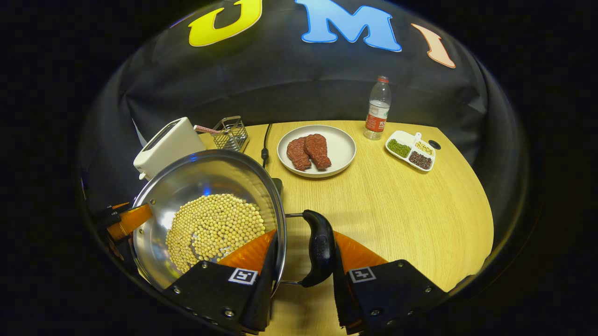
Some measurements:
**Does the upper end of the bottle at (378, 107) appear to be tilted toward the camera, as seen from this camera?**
Yes

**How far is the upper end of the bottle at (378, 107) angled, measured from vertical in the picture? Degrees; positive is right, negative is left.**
9

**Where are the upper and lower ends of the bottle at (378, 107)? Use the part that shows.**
(382, 75) and (372, 139)

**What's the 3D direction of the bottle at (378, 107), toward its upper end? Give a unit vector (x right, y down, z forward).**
x=-0.03, y=-0.78, z=-0.63

